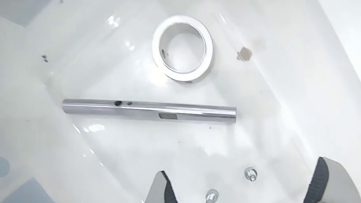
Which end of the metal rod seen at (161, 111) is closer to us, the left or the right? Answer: the right end
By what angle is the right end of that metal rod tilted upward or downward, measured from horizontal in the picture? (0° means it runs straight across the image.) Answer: 3° downward
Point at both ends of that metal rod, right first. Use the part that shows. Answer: (236, 116) and (62, 107)
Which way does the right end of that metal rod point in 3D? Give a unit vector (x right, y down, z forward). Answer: (0.96, 0.03, -0.28)
